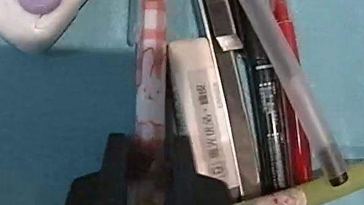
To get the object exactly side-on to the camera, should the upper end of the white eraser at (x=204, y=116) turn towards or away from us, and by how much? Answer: Turn it 5° towards us.
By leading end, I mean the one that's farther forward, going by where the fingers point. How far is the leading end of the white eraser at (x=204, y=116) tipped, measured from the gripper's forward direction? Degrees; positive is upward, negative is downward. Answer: 58
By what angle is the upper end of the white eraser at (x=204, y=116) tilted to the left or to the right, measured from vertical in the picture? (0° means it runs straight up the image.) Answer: 15° left.
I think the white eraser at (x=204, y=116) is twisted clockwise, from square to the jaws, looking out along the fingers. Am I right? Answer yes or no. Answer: No.
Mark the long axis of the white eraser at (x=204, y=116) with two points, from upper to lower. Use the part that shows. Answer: (x=183, y=38) and (x=224, y=193)
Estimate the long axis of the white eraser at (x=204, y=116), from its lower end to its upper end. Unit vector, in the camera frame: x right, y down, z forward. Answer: x=-0.24, y=-0.96, z=0.13
